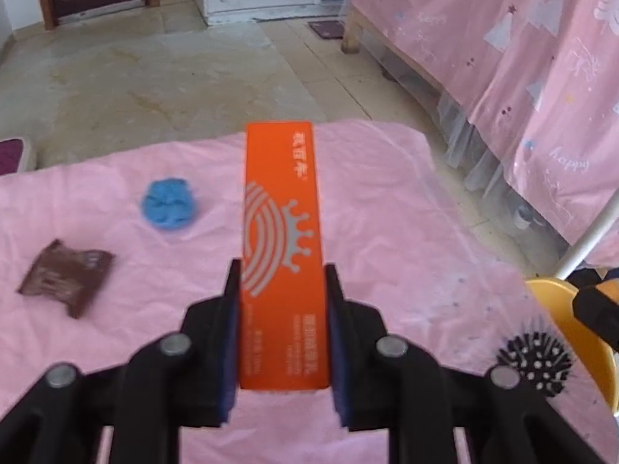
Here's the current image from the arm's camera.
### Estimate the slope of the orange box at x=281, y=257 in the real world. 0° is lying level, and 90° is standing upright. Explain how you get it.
Ends: upper x=279, y=122; lower x=283, y=391
Axis, lower to upper (right, down, forward): x=-0.05, y=-0.91, z=0.42
Up: x=0.09, y=-0.58, z=-0.81
Result: 10°

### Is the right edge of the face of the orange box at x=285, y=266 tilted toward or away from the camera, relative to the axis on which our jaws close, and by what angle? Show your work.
Normal (right, down, forward): x=0.03, y=-0.42, z=-0.91
Line between the fingertips: x=1.00, y=0.00, z=0.09
Result: toward by 3°

